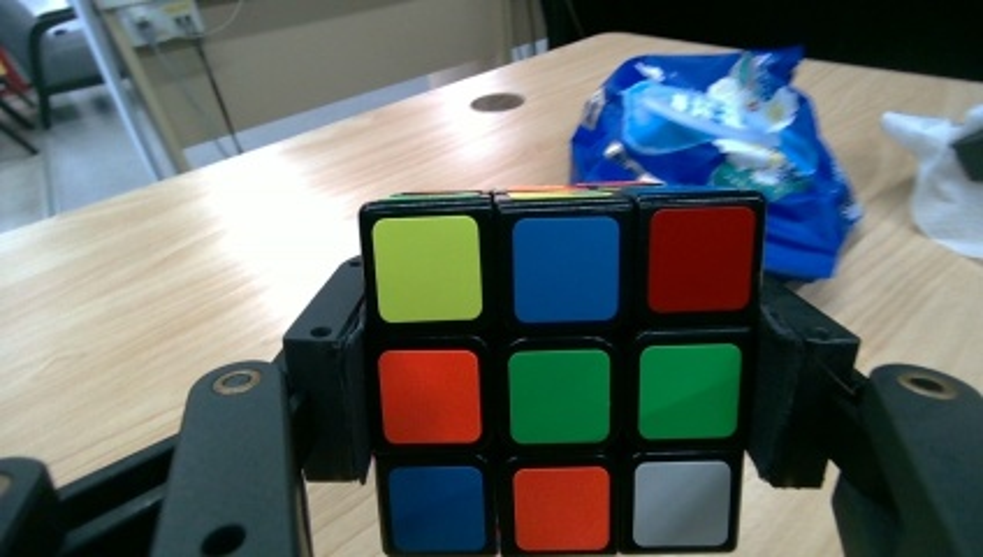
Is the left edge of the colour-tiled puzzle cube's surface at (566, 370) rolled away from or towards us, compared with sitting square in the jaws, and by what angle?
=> away from us by 1°
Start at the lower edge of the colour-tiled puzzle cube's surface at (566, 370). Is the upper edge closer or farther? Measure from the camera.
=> closer
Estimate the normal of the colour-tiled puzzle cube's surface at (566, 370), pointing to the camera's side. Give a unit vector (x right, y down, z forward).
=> [-0.02, 0.18, -0.98]
